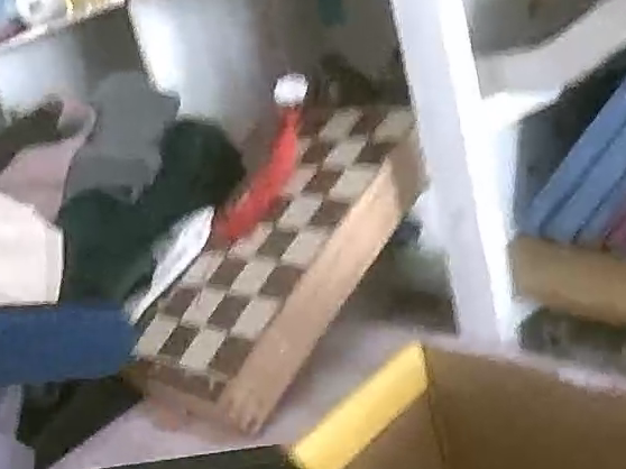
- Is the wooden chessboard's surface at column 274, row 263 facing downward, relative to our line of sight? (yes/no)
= no
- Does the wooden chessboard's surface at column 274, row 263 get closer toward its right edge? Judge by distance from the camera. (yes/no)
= yes
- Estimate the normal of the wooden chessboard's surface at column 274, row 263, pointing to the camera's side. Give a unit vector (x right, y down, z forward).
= [-0.51, -0.66, -0.56]
